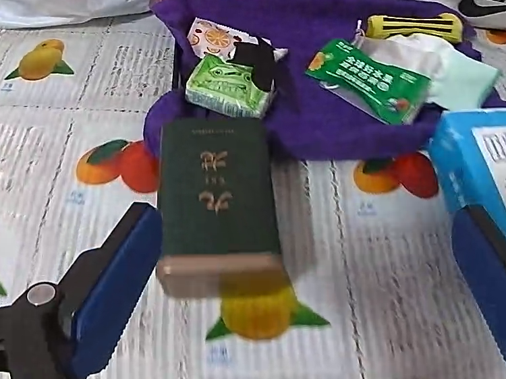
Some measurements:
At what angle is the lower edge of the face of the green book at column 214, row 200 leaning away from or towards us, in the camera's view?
towards by 28°
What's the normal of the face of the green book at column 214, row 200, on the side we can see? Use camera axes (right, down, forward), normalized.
[0.04, -0.50, -0.87]
